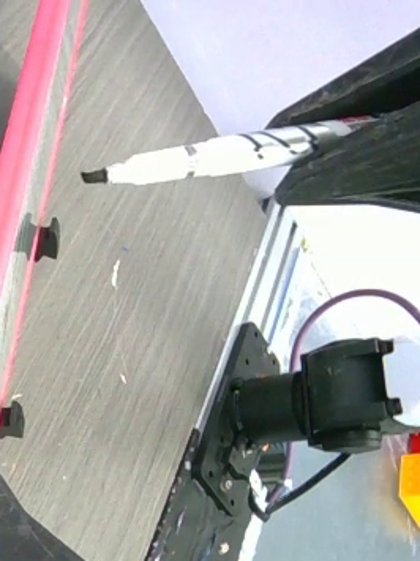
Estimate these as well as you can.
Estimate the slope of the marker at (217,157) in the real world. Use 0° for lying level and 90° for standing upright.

42 deg

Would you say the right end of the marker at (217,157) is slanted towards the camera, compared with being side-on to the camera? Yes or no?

no

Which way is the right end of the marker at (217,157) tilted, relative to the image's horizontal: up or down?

up

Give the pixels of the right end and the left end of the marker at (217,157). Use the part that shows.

(373,128) and (83,182)

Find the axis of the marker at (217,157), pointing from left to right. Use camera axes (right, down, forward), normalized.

(0.92, -0.16, 0.35)

